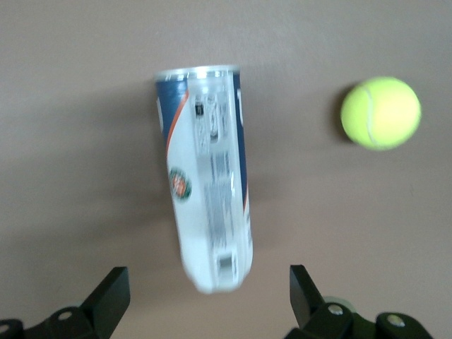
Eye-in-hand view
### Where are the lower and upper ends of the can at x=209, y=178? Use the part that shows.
x=216, y=292 and x=201, y=66

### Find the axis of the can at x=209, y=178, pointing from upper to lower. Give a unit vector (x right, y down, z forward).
[0.04, 0.95, 0.30]

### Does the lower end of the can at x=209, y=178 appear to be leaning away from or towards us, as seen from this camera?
away from us

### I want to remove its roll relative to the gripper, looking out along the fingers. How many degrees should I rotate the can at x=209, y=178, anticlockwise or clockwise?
turn it 2° clockwise

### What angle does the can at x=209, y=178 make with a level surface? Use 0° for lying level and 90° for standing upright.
1°

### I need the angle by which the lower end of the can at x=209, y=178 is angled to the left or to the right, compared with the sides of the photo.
4° to the right

